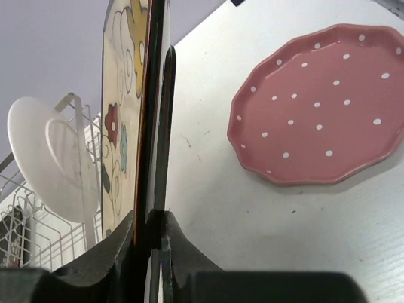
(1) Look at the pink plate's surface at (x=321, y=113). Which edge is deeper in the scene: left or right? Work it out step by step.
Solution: Normal (right, down, forward): x=-0.54, y=-0.43, z=-0.73
Result: left
